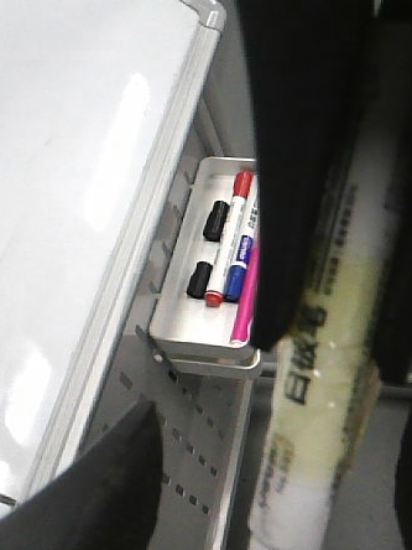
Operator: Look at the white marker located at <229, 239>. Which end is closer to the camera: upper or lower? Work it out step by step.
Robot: Ends: upper <246, 170>; lower <211, 306>
Axis, lower to upper (right, down, forward): (0.23, -0.84, 0.49)
Result: the lower end
